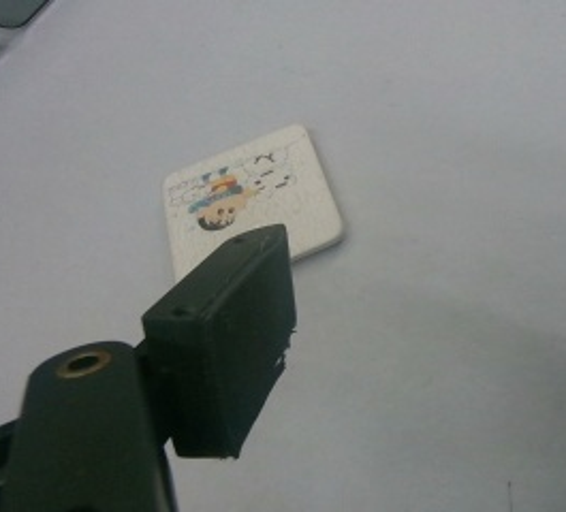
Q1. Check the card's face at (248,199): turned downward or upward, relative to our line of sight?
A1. upward

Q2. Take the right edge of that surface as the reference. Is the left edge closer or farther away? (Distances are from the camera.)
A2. farther away

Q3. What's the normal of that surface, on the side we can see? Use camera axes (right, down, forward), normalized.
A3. (-0.38, -0.47, -0.80)

